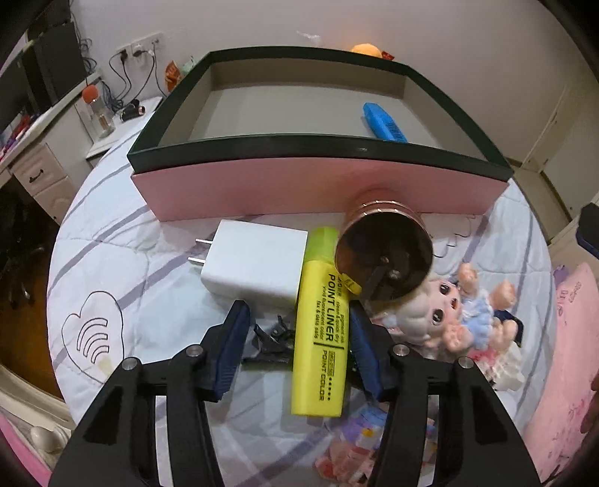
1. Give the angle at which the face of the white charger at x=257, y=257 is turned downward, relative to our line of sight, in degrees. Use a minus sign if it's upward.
-28
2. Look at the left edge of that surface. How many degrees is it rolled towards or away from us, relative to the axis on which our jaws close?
1 degree towards us
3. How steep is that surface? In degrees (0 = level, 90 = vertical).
3 degrees
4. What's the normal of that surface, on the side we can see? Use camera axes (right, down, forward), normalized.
(0.05, -0.52, -0.85)
